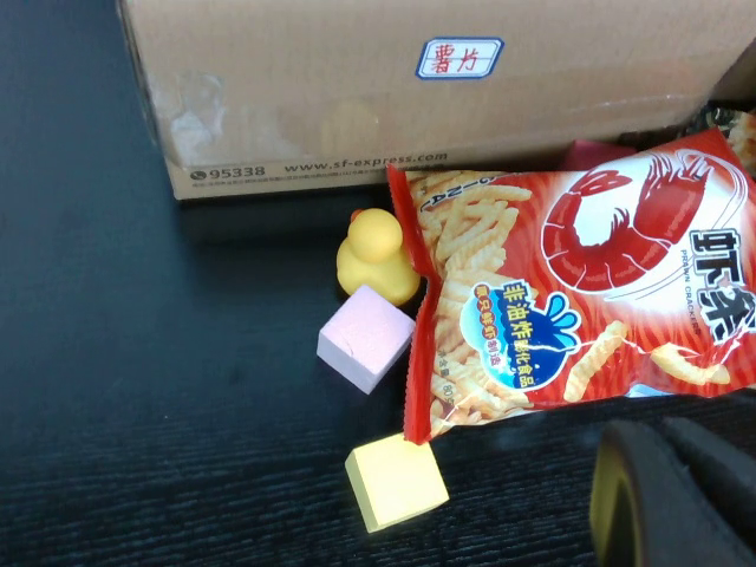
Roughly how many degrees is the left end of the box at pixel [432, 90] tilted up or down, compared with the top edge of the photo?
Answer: 5 deg down
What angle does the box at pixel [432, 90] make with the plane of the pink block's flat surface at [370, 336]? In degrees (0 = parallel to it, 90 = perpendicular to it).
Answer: 1 deg
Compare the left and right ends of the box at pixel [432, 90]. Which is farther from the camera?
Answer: Right
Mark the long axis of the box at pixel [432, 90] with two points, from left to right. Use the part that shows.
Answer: [138, 118] and [754, 59]
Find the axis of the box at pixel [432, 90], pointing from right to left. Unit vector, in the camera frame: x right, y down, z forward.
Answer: (-0.98, 0.13, -0.13)
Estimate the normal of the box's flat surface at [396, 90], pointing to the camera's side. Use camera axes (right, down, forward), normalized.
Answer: (0.17, 0.91, -0.39)
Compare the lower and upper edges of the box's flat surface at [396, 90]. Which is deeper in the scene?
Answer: Lower
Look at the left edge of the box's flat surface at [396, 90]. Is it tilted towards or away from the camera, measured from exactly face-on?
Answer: Towards
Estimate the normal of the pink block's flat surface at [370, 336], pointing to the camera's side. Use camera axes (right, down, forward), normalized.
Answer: (0.07, -0.44, -0.89)
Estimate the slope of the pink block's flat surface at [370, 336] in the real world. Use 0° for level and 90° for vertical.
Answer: 3 deg
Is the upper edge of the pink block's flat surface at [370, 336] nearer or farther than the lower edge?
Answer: Farther
